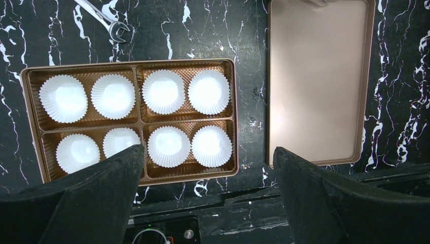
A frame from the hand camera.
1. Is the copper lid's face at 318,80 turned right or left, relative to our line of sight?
Right
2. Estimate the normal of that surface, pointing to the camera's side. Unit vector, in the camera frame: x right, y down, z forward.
(0.14, 0.17, -0.97)
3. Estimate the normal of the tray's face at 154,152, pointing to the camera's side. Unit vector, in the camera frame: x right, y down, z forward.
(0.13, 0.17, -0.98)
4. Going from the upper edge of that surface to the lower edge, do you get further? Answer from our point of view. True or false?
True
